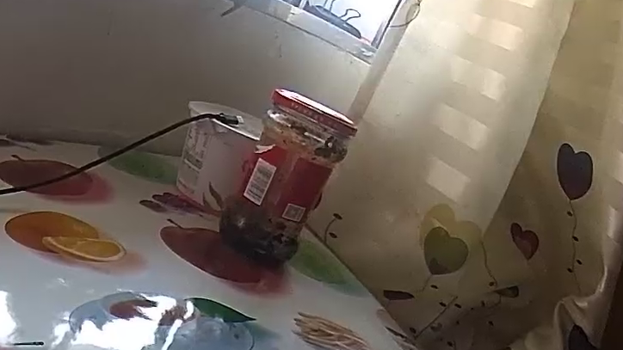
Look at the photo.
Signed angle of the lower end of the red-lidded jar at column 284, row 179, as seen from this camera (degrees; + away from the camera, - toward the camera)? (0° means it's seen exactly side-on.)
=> 13
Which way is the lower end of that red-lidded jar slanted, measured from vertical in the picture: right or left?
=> Left.
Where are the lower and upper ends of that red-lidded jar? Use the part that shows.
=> column 250, row 257 and column 318, row 102
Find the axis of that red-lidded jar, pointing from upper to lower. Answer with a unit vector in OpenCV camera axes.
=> (-0.42, 0.89, 0.19)
